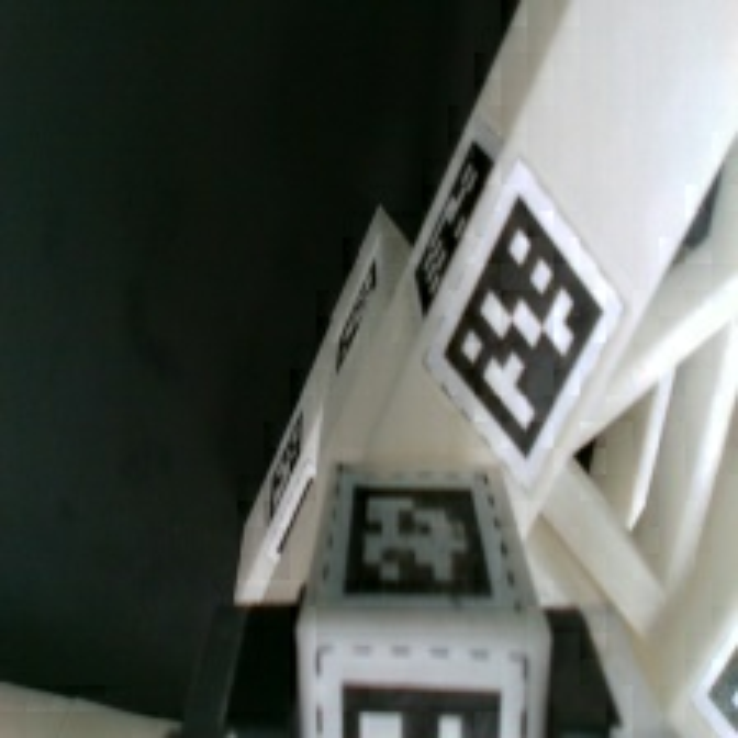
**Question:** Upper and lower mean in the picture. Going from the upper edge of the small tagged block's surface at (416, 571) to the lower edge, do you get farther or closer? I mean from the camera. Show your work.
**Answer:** Normal (right, down, forward): (-0.02, -0.94, -0.33)
Result: closer

